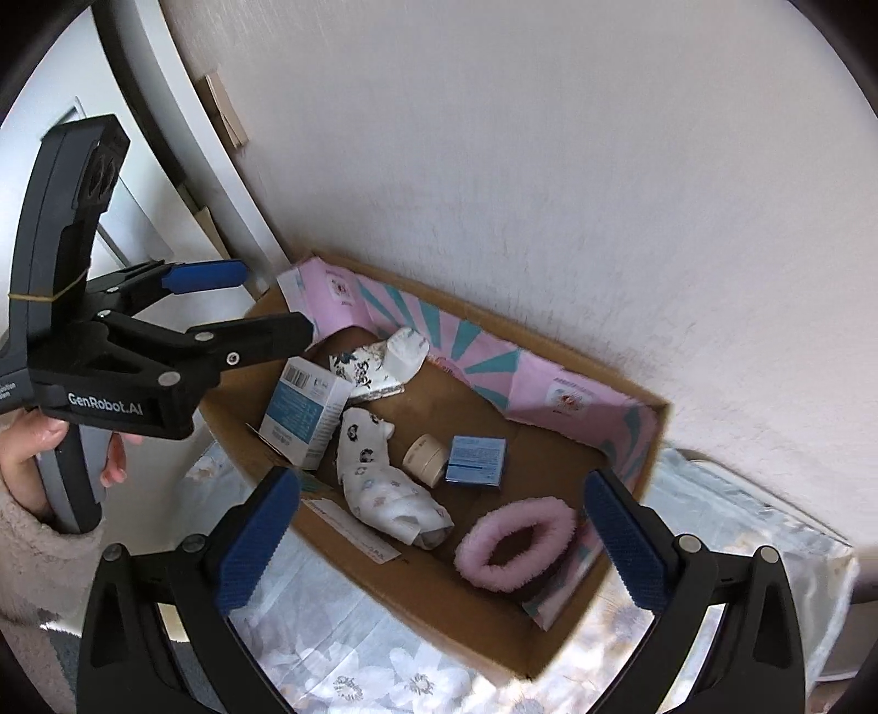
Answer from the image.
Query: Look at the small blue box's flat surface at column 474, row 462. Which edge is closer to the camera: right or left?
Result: Right.
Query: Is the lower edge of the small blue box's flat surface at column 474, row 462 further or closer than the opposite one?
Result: Closer.
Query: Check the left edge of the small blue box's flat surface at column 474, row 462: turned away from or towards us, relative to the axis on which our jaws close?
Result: Away.
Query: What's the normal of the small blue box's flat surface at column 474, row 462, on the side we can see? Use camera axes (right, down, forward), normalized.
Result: (-0.23, -0.58, -0.78)
